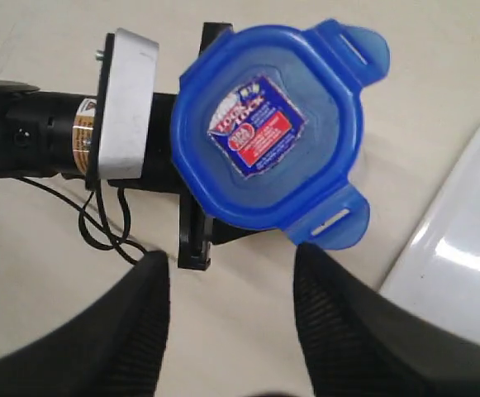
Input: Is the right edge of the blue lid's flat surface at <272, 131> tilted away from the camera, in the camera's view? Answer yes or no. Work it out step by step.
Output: Normal (right, down, forward): [-0.34, -0.05, -0.94]
Result: No.
